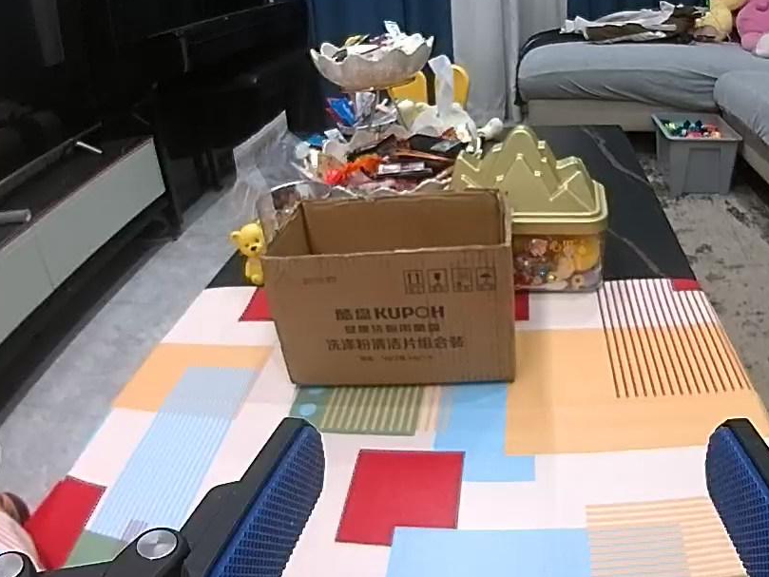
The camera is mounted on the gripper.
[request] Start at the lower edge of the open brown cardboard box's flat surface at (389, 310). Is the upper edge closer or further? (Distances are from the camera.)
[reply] Closer
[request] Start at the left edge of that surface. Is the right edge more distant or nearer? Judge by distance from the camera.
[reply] Nearer
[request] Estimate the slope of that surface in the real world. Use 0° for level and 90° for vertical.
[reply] 90 degrees
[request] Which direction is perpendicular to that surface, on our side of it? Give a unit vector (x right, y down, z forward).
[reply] x=-0.16, y=0.52, z=-0.84
